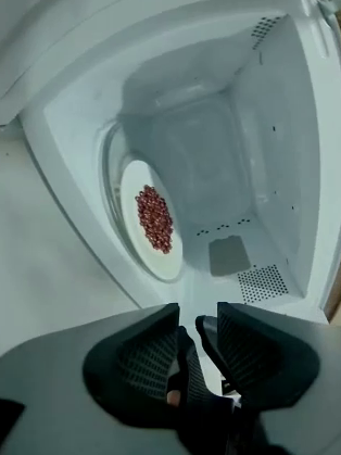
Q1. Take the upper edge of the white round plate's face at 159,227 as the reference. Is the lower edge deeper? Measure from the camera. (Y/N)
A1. N

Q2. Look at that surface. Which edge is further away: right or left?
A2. The right edge.

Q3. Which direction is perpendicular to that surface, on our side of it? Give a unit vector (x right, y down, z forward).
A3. x=0.87, y=-0.20, z=-0.44

